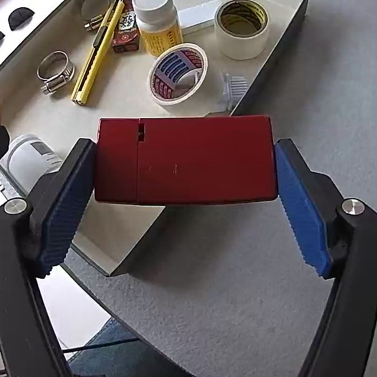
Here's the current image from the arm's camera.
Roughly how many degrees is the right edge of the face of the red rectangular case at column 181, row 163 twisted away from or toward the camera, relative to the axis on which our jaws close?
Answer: 1 deg toward the camera.
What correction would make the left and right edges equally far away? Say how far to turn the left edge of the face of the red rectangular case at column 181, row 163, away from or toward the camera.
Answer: Turn it 2 deg toward the camera.
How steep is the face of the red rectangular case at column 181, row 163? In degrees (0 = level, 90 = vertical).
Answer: 9 deg.
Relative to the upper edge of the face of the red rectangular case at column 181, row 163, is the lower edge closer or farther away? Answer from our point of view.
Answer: Closer.
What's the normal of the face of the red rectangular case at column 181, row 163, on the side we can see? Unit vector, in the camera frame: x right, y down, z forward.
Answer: (0.00, -0.10, -1.00)
